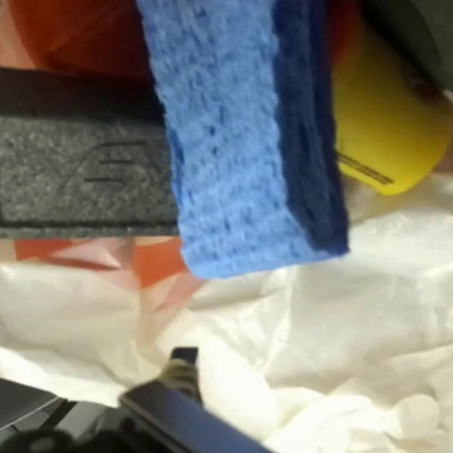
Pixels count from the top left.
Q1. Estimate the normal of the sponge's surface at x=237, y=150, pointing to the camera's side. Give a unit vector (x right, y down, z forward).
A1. (-0.82, 0.11, -0.56)

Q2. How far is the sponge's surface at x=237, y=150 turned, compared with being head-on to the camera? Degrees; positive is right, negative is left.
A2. -54

